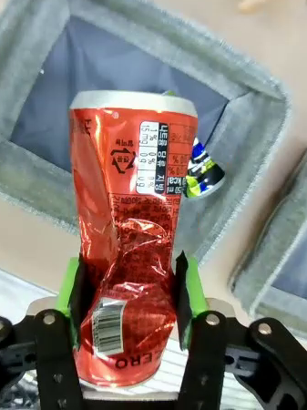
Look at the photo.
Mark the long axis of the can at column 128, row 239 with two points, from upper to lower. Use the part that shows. column 135, row 91 and column 119, row 388
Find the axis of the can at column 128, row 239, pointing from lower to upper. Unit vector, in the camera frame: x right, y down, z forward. (0.06, -0.98, -0.17)
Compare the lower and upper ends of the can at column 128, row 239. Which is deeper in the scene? lower
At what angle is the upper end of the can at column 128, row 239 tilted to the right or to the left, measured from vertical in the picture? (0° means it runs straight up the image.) right by 3 deg
